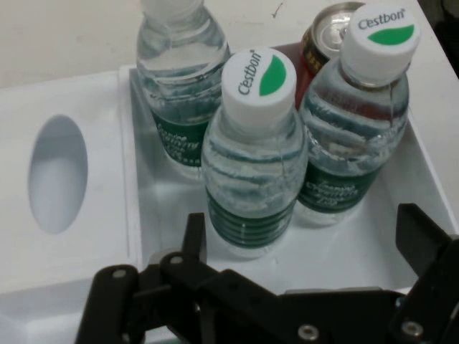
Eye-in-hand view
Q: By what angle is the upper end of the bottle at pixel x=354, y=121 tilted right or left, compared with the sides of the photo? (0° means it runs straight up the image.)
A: Right by 15 degrees
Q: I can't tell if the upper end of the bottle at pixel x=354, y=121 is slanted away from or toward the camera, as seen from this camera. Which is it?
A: Toward the camera
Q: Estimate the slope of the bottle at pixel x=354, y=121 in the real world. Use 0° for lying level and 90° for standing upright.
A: 80 degrees
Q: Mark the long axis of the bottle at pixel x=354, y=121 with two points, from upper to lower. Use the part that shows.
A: x=386, y=4 and x=325, y=227
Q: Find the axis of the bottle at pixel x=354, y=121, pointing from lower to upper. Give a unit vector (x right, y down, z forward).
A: (-0.04, -0.60, -0.80)
